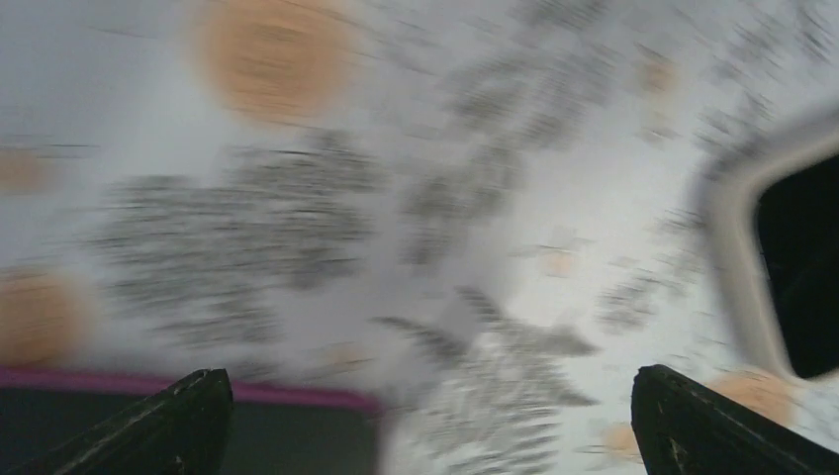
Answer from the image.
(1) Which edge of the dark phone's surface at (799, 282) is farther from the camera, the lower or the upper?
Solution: the lower edge
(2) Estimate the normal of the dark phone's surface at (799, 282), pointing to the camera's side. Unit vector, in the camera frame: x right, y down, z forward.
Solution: [0.07, 0.15, -0.99]
